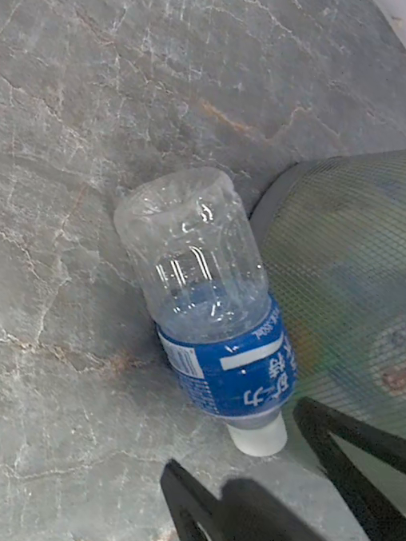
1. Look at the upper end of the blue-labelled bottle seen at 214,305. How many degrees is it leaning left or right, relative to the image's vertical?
left by 19 degrees
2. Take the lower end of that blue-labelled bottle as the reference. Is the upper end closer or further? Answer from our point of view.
closer
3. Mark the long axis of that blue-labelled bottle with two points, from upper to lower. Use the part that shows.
167,175 and 266,455
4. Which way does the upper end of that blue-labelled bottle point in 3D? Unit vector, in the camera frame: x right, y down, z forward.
[-0.28, -0.87, -0.40]
